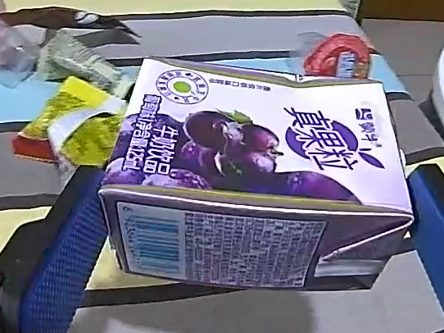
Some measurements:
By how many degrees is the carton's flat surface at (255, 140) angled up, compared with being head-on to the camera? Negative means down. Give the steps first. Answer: Normal (right, down, forward): [0.07, -0.67, -0.74]
Result: 46
